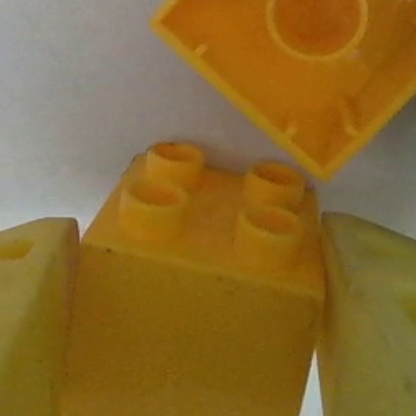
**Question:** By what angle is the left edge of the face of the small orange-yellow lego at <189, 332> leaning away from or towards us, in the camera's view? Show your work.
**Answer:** Normal (right, down, forward): [-0.10, 0.41, -0.90]
Result: 9° away from us

